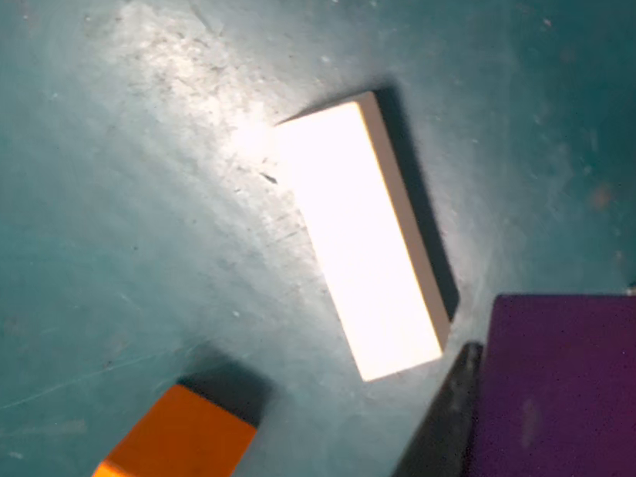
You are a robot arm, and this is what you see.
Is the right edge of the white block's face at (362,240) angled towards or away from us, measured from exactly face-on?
towards us
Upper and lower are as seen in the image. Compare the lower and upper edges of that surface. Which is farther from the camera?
the lower edge
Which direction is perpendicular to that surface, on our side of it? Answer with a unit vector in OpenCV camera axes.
(-0.36, 0.38, -0.85)
